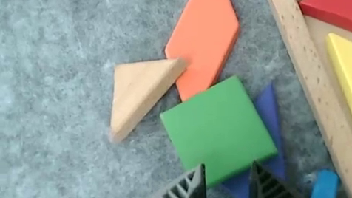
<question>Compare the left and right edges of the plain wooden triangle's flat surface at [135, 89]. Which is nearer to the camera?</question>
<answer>Right</answer>
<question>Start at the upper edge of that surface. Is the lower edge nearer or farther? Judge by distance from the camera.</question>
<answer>Nearer</answer>
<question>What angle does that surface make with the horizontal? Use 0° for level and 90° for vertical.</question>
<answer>17°</answer>
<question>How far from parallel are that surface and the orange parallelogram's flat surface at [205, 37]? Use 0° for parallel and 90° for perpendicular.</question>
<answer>15°</answer>
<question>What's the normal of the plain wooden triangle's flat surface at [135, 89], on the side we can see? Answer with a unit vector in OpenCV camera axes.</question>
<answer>(-0.50, -0.37, -0.79)</answer>
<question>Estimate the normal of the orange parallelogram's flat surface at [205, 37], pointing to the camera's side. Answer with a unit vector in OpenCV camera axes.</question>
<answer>(-0.25, -0.37, -0.90)</answer>
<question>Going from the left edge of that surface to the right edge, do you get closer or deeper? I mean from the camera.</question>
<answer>Closer</answer>
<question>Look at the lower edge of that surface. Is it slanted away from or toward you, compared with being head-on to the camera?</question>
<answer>Toward</answer>
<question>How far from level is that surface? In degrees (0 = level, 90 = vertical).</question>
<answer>2°</answer>
